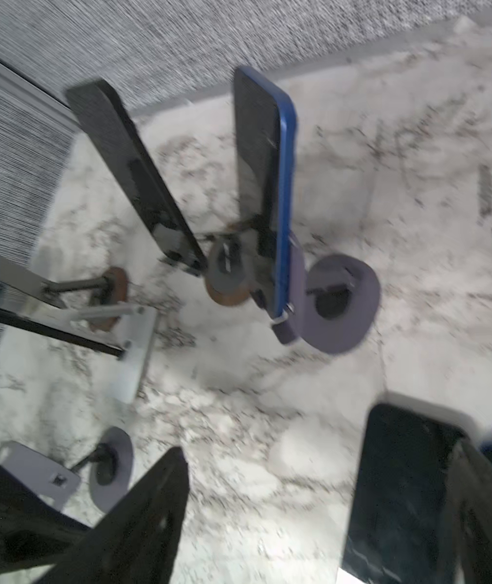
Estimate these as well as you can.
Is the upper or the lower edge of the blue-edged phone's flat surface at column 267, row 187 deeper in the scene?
lower
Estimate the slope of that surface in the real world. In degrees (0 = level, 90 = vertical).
46°
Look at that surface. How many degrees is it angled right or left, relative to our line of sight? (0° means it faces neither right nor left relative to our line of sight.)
69° left
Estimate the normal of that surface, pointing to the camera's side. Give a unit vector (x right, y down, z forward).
[-0.93, 0.28, -0.23]
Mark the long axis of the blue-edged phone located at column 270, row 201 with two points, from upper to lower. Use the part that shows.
column 265, row 66 and column 274, row 318
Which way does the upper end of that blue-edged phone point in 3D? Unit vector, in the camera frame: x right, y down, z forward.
[-0.08, -0.77, -0.63]
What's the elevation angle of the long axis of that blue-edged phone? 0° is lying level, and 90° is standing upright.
44°
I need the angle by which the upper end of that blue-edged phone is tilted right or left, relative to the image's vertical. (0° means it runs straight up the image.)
2° left
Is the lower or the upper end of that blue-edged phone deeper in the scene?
lower
